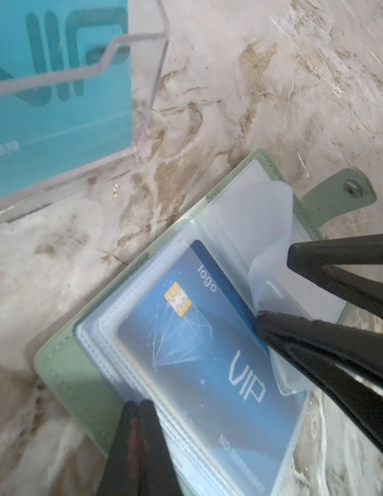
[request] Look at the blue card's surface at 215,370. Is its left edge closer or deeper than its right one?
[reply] Closer
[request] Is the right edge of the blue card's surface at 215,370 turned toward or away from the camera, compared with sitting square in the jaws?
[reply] Away
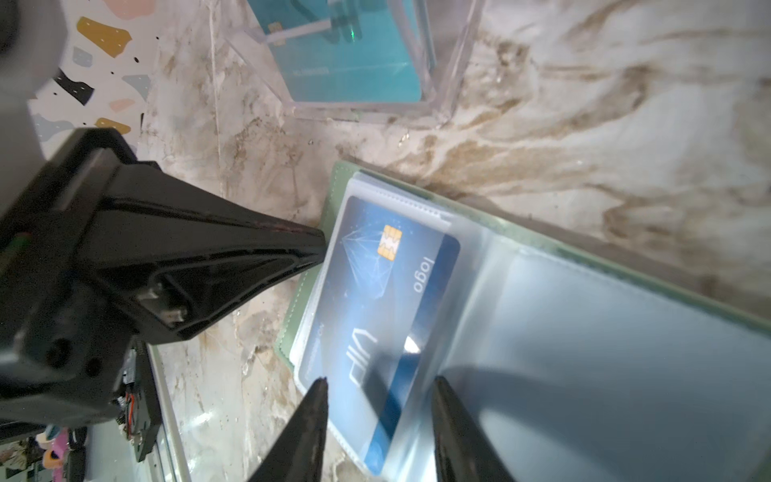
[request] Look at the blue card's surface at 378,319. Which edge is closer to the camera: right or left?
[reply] Right
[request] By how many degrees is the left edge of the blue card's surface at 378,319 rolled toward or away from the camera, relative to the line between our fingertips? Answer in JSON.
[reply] {"direction": "away", "degrees": 39}
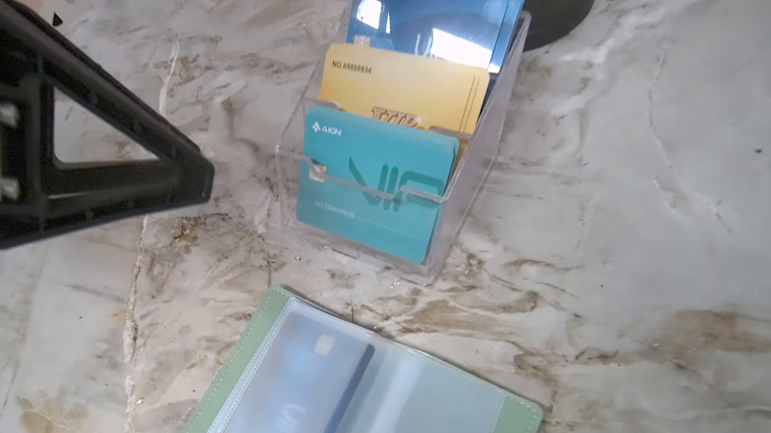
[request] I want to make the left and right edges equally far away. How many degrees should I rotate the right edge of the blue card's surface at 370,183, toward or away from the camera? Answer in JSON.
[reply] {"turn": "away", "degrees": 25}
